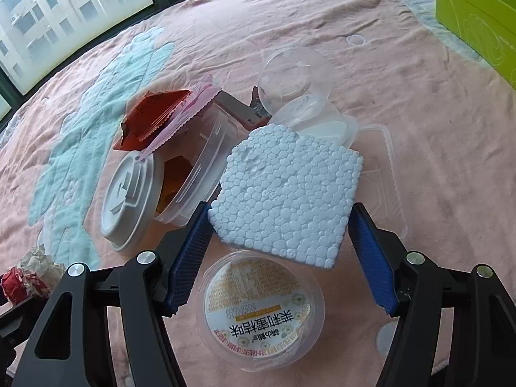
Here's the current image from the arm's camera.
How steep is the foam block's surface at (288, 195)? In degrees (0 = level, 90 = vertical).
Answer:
6°
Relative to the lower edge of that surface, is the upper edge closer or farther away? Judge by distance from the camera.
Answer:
farther away
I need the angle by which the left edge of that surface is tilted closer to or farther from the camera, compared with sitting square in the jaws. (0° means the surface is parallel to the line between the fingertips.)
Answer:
6° farther
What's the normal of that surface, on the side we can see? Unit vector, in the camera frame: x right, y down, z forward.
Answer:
[-0.18, -0.39, -0.91]
